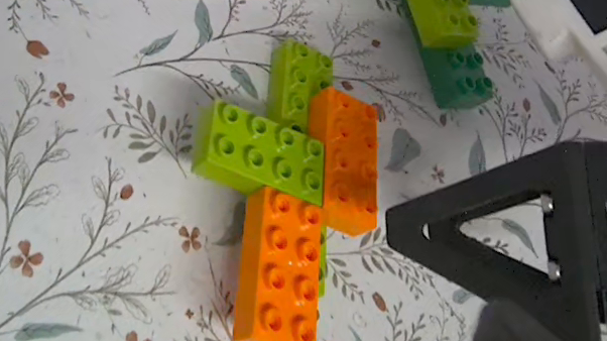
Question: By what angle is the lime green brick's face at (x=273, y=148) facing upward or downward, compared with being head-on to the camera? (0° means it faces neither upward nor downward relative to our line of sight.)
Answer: upward by 19°

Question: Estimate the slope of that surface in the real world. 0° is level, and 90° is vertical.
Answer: 2°

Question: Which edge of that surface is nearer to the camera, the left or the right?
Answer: the left edge

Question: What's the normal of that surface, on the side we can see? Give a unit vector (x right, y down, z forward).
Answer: [0.52, -0.27, -0.81]

